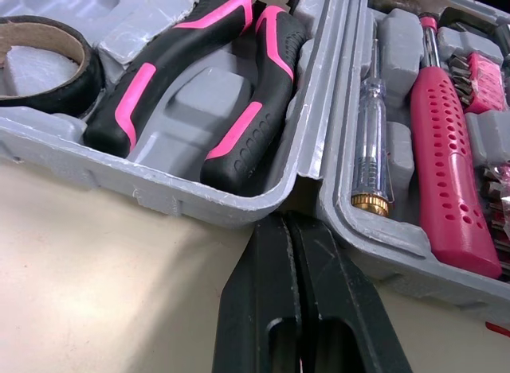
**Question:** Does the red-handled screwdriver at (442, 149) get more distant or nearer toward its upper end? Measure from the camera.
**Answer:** more distant

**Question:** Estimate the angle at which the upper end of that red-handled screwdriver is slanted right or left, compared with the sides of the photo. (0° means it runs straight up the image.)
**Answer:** left by 9 degrees

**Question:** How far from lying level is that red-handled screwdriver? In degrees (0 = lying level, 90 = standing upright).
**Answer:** 0 degrees

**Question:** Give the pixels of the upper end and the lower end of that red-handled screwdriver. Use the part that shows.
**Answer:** (421, 17) and (461, 278)

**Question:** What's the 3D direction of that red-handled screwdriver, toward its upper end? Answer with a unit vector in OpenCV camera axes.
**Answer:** (0.25, -0.76, 0.60)

